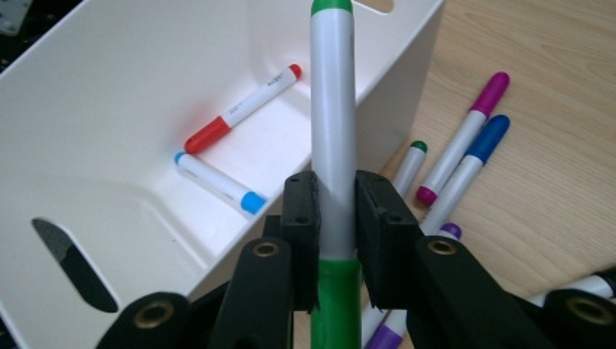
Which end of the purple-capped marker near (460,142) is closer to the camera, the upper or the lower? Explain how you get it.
Ends: upper (506,73); lower (421,202)
Axis, lower to upper (right, down, forward): x=0.59, y=-0.79, z=0.17
Result: Lower.
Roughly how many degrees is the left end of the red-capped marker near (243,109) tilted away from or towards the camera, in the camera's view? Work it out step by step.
Ends: left (186,151); right (300,68)
Axis, right to left (right, down, forward): x=-0.78, y=0.61, z=-0.10
Result: Towards by 4°.
